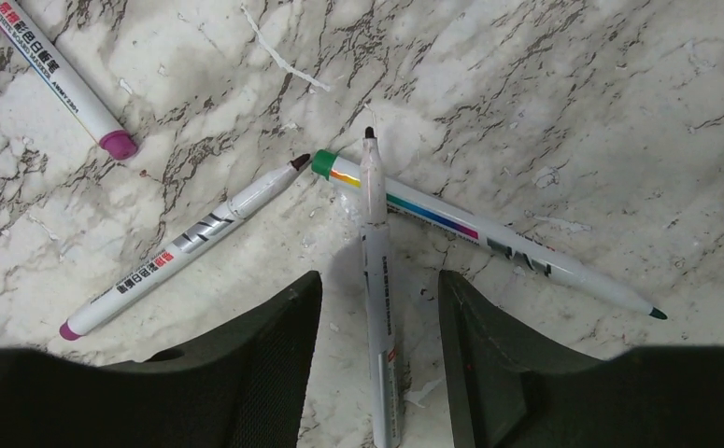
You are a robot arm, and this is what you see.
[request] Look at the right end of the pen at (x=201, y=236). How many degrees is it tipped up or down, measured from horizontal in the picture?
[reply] up by 37 deg
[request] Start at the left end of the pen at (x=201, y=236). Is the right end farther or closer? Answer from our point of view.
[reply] closer
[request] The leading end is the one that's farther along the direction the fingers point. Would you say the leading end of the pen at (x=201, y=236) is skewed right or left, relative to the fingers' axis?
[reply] right
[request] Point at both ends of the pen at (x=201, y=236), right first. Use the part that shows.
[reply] (x=309, y=155) and (x=65, y=339)
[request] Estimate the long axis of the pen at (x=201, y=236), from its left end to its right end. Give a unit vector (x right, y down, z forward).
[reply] x=0.79, y=-0.55, z=-0.26
